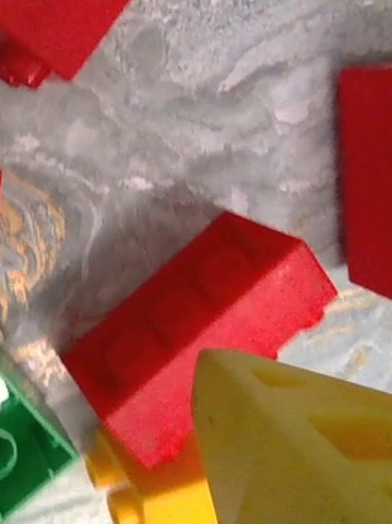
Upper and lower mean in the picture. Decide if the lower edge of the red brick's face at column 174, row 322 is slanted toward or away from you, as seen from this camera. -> Toward me
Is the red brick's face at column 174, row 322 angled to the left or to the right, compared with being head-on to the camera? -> To the left
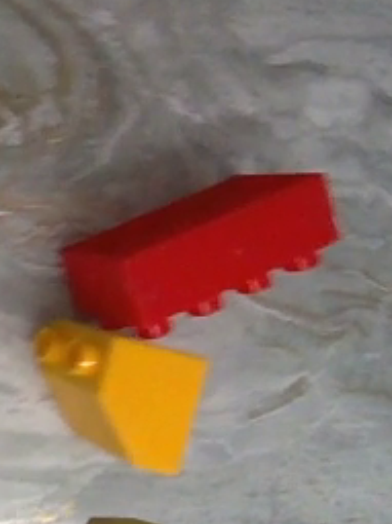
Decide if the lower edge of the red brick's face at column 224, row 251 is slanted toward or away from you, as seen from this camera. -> Away from me
